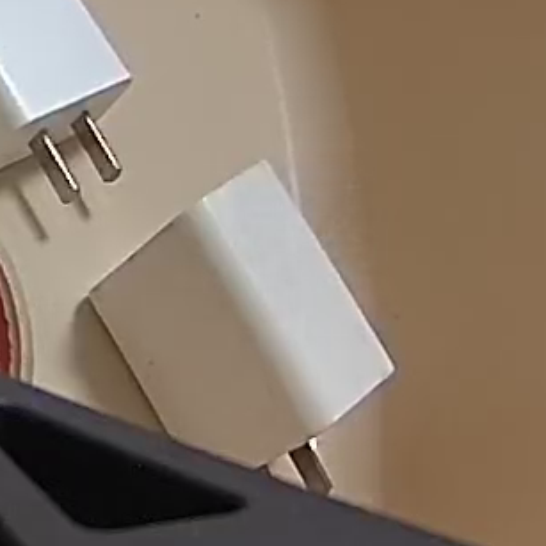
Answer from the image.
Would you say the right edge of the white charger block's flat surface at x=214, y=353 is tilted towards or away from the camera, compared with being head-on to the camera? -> Towards the camera
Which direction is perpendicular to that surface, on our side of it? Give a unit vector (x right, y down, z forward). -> (-0.55, 0.29, -0.78)
